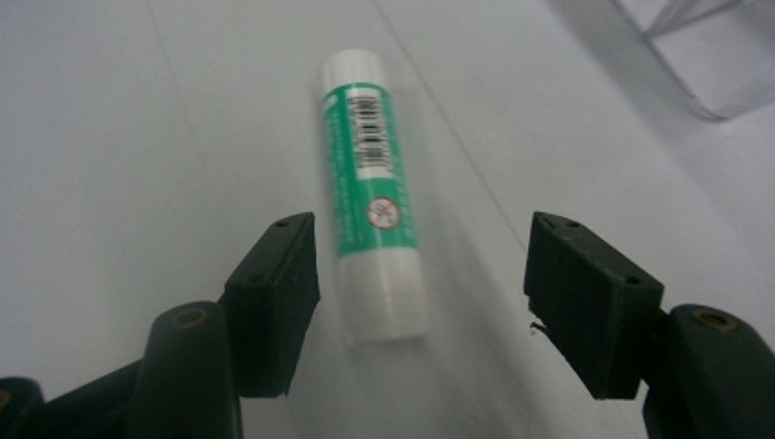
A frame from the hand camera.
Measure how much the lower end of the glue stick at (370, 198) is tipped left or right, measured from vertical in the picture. 7 deg right
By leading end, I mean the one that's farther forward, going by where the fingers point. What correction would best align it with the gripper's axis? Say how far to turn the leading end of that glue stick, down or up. Turn it 55 deg down
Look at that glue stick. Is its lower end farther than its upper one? No
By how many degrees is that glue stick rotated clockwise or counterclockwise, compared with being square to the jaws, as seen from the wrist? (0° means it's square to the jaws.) 9 deg counterclockwise
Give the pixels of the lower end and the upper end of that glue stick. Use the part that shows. (387, 340) and (352, 50)
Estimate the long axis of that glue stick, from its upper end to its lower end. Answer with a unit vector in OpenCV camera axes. [0.13, 0.95, -0.29]
